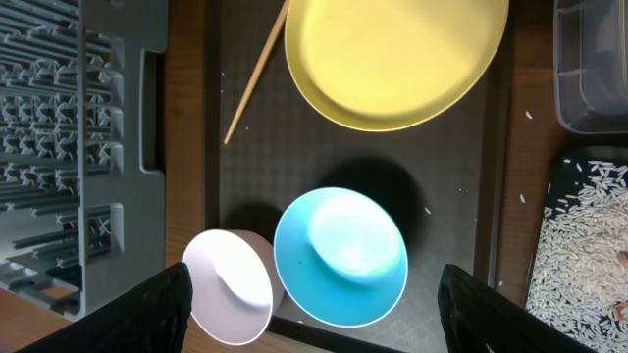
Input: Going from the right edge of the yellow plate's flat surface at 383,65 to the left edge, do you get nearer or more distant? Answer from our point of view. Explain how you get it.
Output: Normal (right, down, forward): [-0.41, 0.07, -0.91]
Result: more distant
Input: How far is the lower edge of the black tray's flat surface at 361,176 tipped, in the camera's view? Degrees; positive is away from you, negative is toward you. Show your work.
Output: Normal (right, down, forward): [-0.41, 0.07, -0.91]
Result: 4
